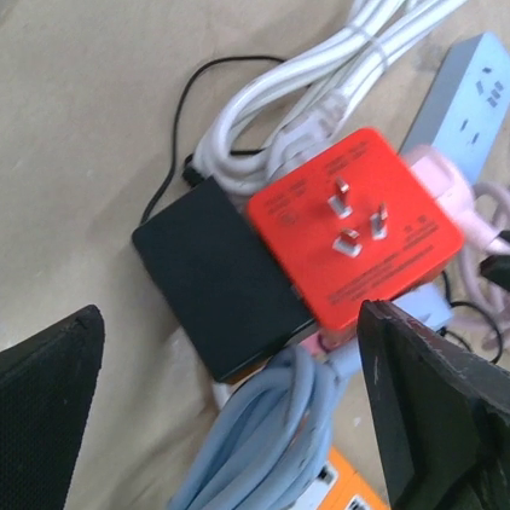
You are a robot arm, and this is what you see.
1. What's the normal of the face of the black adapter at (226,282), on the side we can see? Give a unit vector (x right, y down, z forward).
[-0.18, -0.16, -0.97]
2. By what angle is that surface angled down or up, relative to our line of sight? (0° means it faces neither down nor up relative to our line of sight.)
7° up.
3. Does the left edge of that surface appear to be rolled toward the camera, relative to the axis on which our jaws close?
No.
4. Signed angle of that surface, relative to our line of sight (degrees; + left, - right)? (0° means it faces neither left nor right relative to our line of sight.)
14
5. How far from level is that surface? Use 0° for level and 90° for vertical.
43°.
